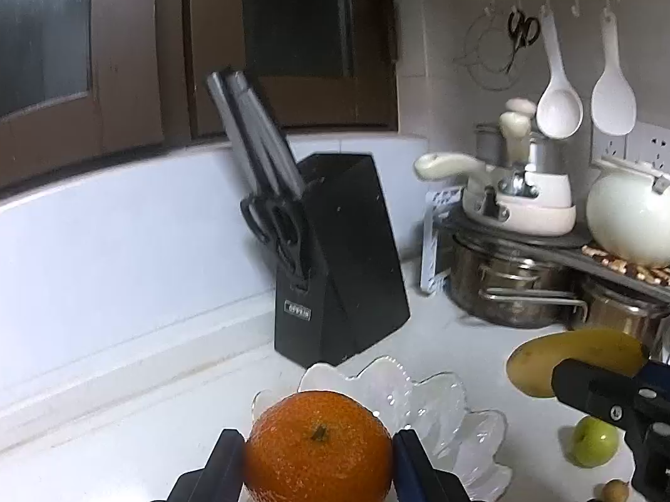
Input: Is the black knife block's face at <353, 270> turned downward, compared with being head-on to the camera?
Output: yep
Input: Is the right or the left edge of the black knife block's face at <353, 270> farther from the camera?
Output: right
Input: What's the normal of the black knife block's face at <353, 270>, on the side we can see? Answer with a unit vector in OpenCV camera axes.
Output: x=0.70, y=0.21, z=-0.68
